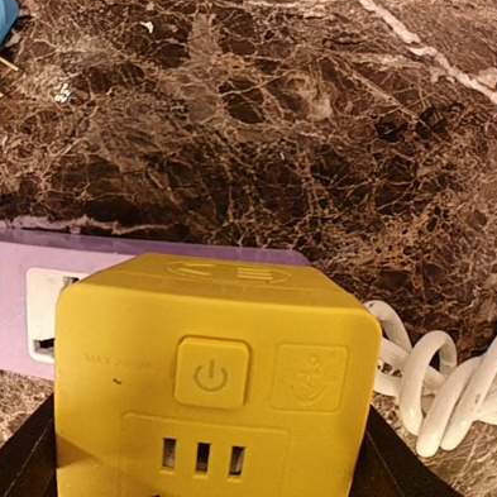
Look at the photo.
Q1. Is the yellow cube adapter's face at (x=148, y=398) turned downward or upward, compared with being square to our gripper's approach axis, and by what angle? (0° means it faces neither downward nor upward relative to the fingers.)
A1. 27 deg upward

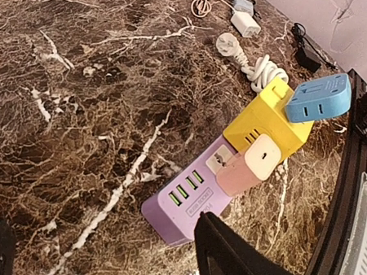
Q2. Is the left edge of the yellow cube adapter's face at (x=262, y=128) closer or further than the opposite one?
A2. further

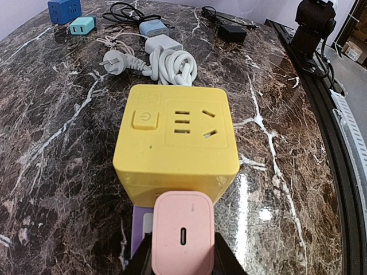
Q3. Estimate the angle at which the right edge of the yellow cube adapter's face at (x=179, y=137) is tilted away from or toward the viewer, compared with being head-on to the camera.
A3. 4 deg away from the viewer

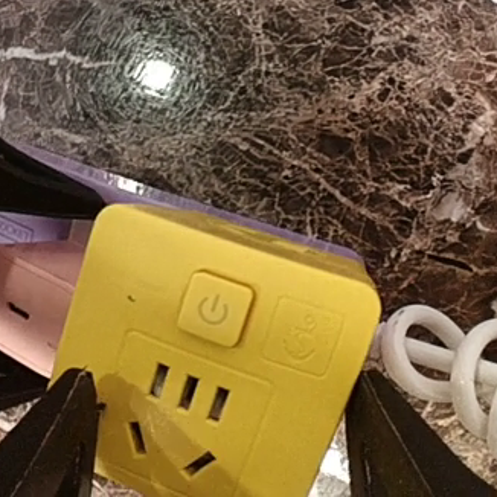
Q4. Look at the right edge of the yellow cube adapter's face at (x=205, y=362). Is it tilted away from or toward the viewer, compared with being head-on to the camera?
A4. toward the viewer

